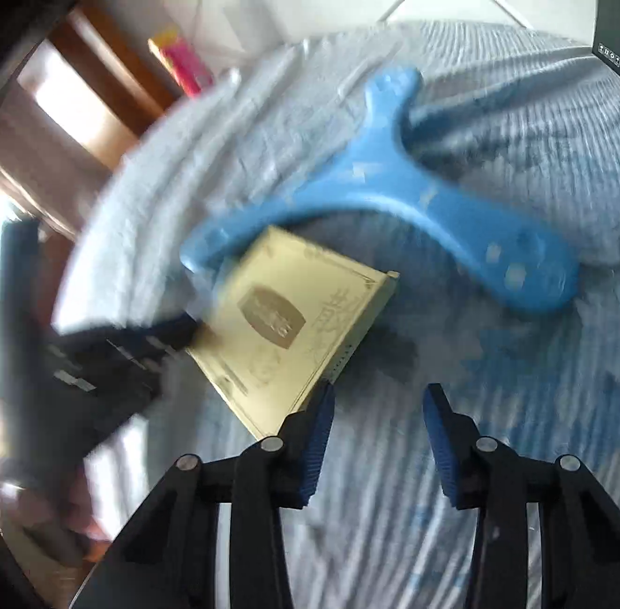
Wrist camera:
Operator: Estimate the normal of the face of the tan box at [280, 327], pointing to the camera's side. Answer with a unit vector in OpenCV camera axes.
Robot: x=-0.47, y=-0.39, z=-0.79
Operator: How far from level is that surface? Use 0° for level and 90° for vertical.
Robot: 4°.
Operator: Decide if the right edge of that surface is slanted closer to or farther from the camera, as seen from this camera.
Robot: Closer.
